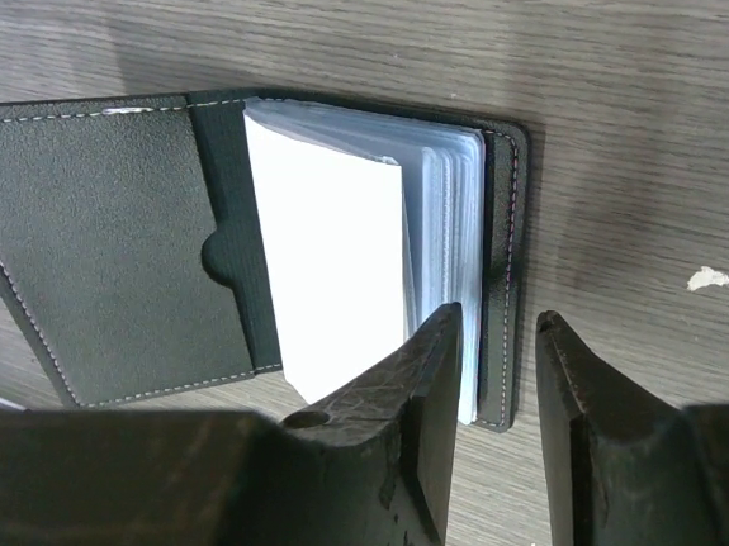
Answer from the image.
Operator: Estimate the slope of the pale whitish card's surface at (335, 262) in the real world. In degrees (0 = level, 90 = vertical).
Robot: 10°.
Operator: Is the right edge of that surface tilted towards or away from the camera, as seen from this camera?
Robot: Towards.
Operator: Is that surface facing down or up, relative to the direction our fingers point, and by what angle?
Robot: Up by 23°.
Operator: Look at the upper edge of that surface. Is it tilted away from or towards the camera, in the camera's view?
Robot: Towards.
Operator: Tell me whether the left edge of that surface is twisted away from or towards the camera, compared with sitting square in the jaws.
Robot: Away.
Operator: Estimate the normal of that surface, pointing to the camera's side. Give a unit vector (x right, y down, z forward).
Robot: (-0.67, 0.41, -0.62)
